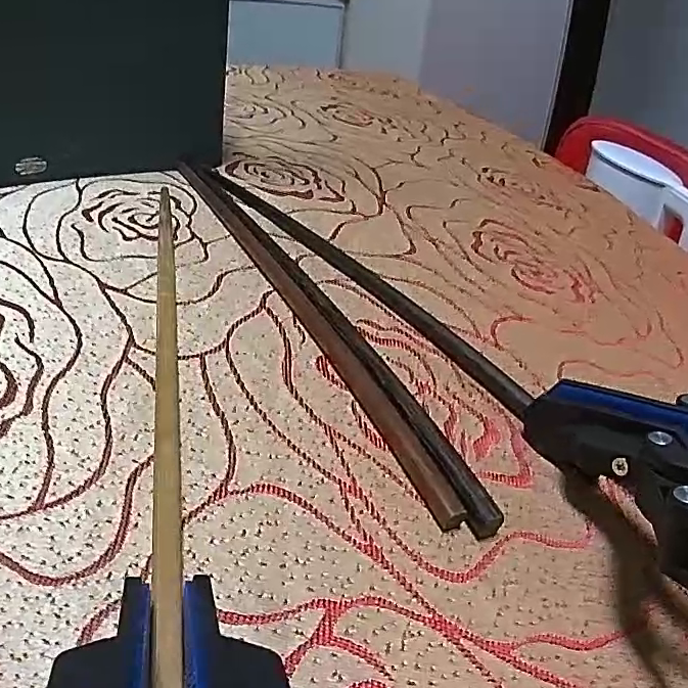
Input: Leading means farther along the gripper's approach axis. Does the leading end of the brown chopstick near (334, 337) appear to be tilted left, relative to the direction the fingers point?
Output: yep
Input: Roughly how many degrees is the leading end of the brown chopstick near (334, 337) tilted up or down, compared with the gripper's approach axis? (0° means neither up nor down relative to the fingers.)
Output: 29° up
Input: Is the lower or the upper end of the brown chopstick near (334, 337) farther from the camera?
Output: the upper end
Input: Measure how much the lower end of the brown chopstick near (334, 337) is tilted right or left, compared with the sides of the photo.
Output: 38° right
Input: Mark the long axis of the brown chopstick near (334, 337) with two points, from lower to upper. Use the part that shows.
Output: (469, 522) and (184, 163)
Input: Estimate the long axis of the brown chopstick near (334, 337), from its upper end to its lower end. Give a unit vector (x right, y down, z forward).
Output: (0.45, 0.57, -0.69)
